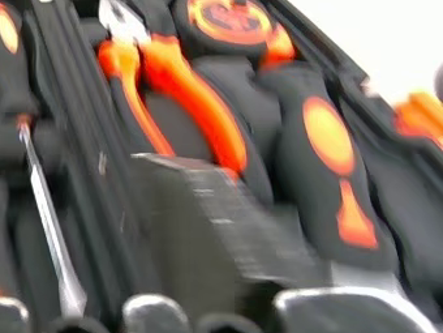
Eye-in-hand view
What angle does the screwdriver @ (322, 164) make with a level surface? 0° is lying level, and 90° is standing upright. 0 degrees
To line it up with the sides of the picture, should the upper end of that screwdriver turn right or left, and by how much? turn it right by 17 degrees
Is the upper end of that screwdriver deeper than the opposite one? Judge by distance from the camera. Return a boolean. true
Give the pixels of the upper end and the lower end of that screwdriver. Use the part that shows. (289, 59) and (357, 277)
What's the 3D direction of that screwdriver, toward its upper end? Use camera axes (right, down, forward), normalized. (-0.09, -0.74, 0.66)
